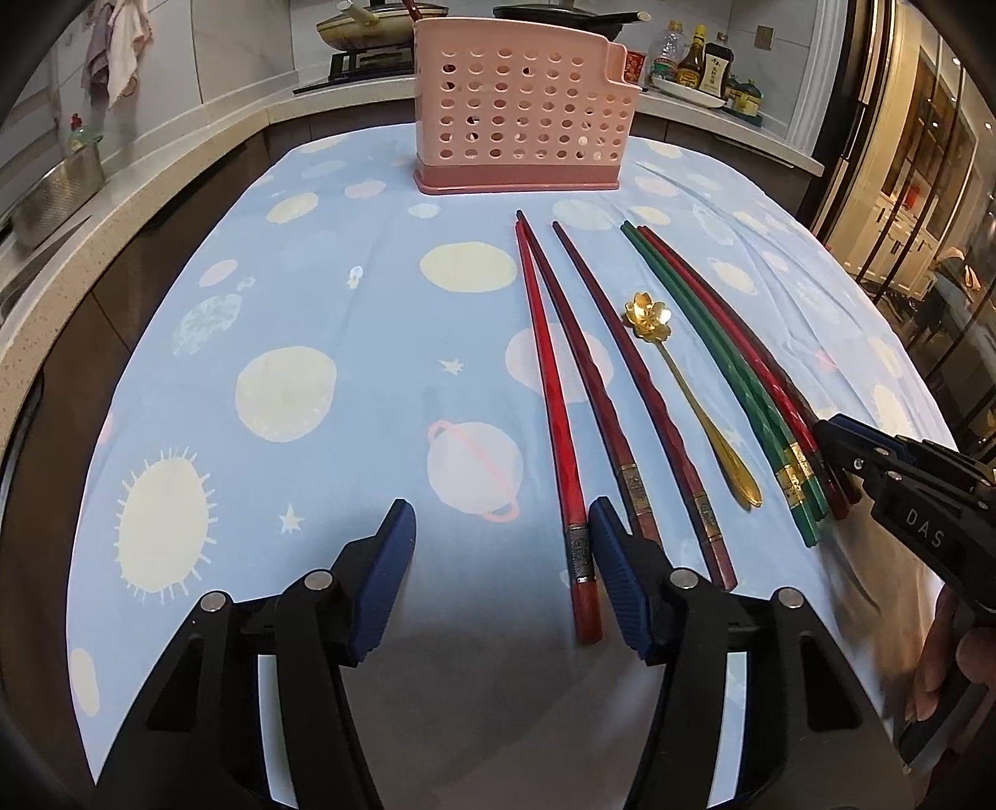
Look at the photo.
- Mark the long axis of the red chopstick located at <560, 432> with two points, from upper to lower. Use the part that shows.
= <518, 222> and <590, 644>
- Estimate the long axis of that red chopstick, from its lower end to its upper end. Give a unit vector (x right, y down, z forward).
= [-0.07, -0.82, 0.56]
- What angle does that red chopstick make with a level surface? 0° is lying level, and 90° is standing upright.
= 1°
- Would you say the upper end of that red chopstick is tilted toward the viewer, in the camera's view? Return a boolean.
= False
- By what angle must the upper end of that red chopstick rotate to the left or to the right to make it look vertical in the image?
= Turn it right by 10°
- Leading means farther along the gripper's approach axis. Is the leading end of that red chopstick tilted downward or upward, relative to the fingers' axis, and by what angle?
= Up by 40°
